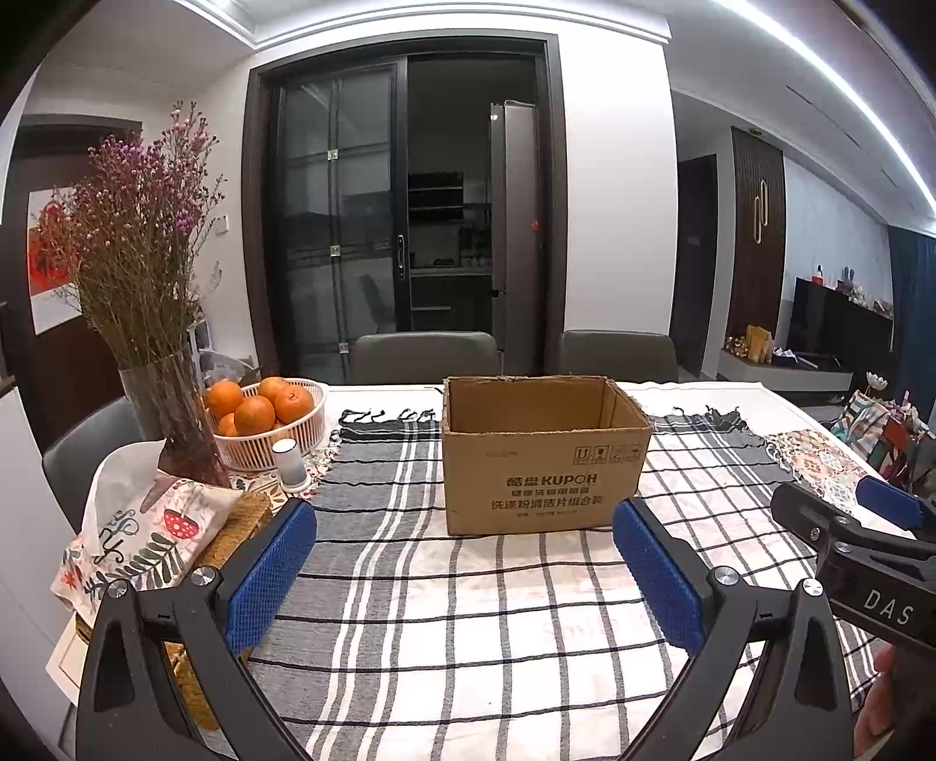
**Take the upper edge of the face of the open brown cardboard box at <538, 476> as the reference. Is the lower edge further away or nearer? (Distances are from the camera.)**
further away

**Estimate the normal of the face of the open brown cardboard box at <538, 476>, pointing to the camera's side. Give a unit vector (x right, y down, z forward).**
(0.01, 0.39, -0.92)

